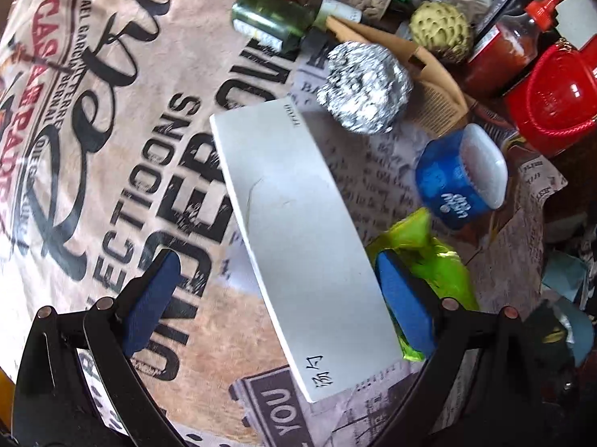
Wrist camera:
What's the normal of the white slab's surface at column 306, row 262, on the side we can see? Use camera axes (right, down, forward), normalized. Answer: (0.16, -0.32, -0.93)
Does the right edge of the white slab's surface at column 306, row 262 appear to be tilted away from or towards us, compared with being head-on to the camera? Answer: away
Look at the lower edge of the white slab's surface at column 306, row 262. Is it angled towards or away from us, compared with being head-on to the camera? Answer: towards
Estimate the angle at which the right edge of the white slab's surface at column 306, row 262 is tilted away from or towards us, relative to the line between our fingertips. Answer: away by 4 degrees
